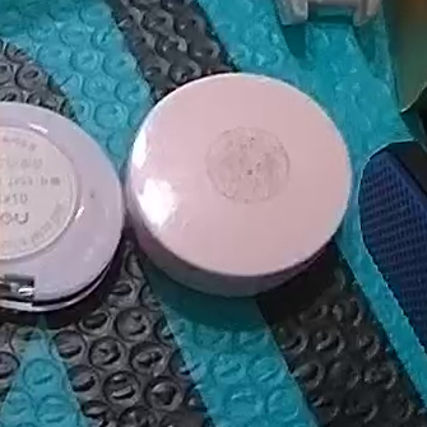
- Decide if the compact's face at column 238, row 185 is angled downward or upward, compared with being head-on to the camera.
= upward
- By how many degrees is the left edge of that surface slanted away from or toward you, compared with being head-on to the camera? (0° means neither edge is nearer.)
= 10° toward me
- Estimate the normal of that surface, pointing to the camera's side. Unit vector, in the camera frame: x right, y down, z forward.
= [0.14, -0.35, -0.92]
